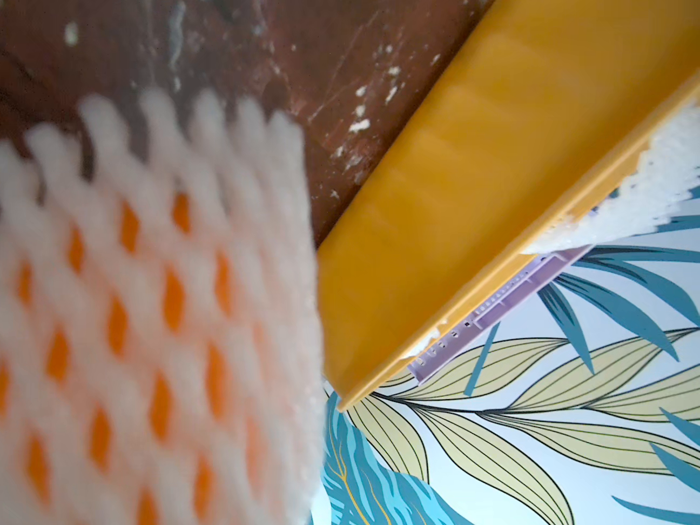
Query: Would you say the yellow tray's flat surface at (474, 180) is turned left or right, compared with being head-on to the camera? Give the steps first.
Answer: Normal (right, down, forward): x=-0.55, y=-0.10, z=-0.83
Result: left
